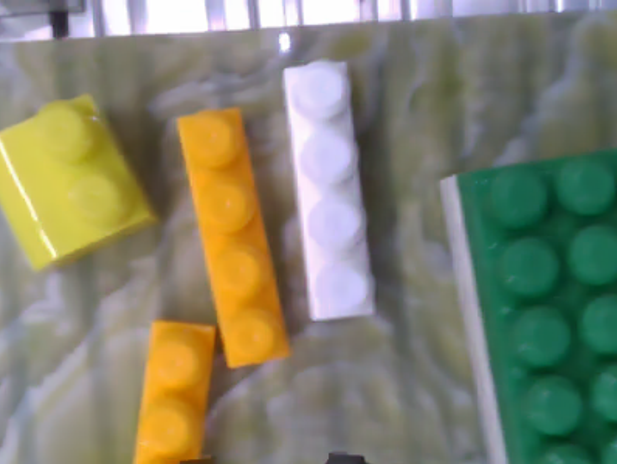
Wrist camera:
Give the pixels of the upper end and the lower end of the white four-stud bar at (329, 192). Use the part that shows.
(312, 62) and (346, 317)

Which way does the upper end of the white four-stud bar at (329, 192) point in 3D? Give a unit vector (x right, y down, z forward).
x=-0.13, y=-0.99, z=0.04

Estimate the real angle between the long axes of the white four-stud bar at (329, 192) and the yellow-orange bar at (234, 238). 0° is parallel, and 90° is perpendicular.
4 degrees

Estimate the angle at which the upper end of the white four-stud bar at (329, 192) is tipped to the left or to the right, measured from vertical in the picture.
left by 8 degrees

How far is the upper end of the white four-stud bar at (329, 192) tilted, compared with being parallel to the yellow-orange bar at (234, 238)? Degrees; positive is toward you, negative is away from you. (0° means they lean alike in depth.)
-3

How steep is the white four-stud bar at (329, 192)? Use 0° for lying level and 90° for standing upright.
1 degree

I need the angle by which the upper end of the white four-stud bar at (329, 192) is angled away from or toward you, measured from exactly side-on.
away by 6 degrees

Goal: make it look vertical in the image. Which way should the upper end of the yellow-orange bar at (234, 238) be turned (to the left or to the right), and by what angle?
turn it right by 12 degrees

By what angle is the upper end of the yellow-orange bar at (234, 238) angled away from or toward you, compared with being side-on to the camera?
away by 1 degree

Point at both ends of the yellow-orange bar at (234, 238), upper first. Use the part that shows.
(208, 110) and (259, 362)

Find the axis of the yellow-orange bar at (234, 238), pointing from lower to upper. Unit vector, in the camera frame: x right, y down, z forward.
x=-0.20, y=-0.98, z=0.00

